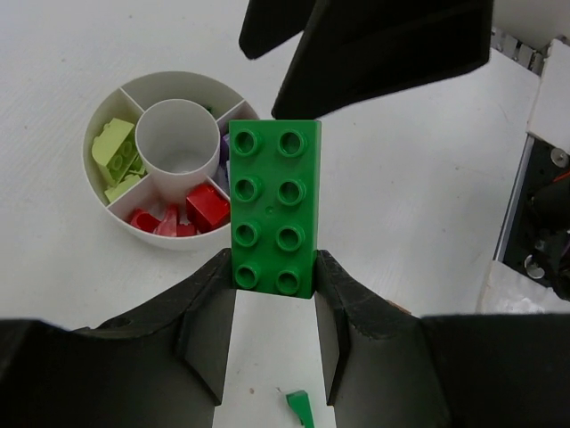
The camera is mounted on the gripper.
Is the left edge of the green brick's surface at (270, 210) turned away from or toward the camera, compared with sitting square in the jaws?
Away from the camera
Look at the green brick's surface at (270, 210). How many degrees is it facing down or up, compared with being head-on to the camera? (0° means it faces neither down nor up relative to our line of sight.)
Down by 8°
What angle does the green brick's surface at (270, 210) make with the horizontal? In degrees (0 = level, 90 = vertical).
32°
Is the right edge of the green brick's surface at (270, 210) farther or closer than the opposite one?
Closer
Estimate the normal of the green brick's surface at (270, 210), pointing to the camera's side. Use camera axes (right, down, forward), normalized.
[-0.18, 0.15, -0.97]
